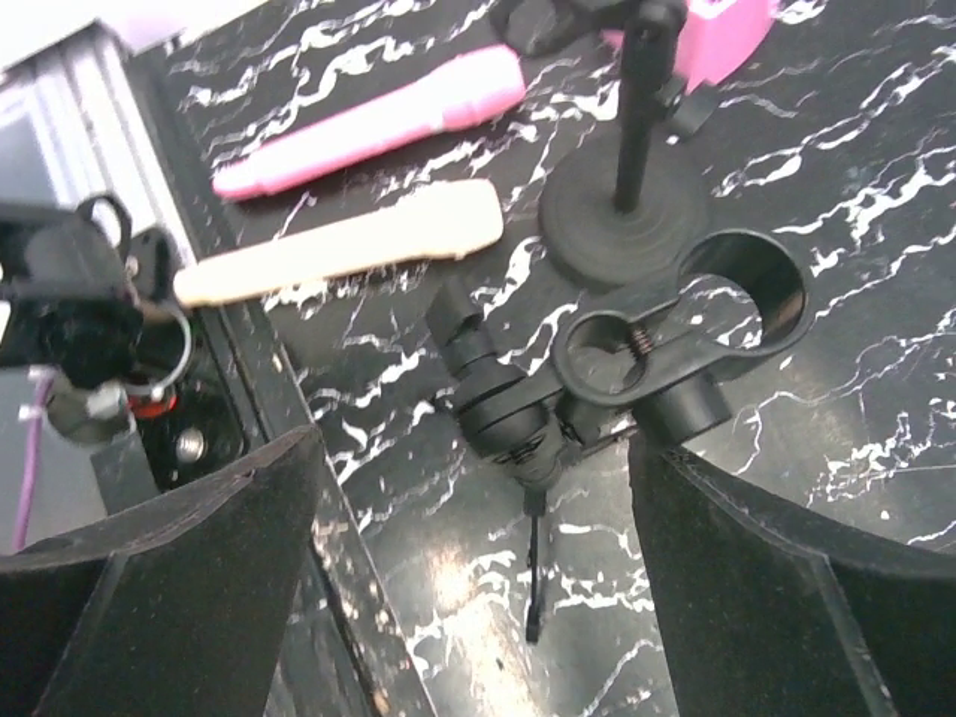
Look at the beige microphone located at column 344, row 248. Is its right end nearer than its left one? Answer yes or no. Yes.
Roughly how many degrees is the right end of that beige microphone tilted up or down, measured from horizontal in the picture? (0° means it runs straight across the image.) 15 degrees up.
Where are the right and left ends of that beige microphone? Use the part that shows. column 500, row 206 and column 175, row 293
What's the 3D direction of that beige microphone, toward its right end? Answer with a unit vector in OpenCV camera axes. [0.96, -0.21, -0.19]
